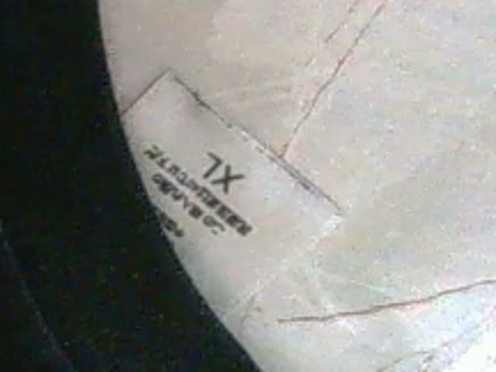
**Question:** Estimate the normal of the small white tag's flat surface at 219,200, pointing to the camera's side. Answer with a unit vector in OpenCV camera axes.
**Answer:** [0.14, 0.31, -0.94]

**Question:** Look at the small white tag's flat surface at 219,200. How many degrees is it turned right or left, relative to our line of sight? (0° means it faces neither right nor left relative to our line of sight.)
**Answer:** Right by 7°.

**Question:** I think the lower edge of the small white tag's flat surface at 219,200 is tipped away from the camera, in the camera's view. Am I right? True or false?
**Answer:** True.

